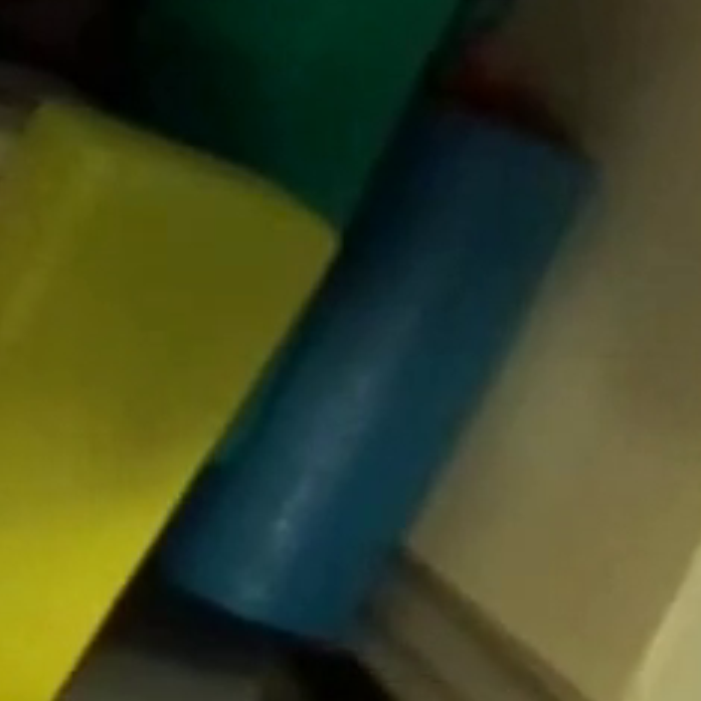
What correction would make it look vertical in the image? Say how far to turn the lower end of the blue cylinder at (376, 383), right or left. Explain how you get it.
Ends: lower (242, 626); upper (517, 126)
Result: turn it 29° right
